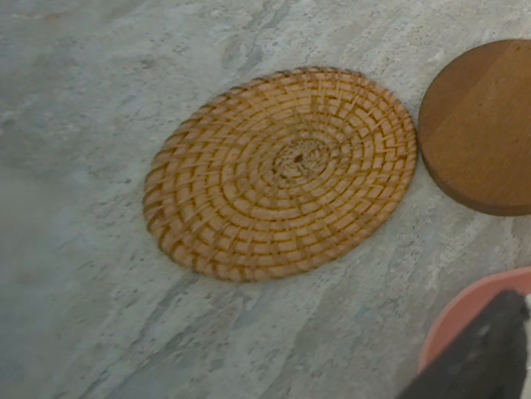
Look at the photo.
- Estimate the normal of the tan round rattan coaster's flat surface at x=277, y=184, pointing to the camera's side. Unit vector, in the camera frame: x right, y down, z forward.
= x=-0.24, y=-0.40, z=-0.88
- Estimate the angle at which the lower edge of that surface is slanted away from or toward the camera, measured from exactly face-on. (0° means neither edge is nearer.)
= toward by 26°
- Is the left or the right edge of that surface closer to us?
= right
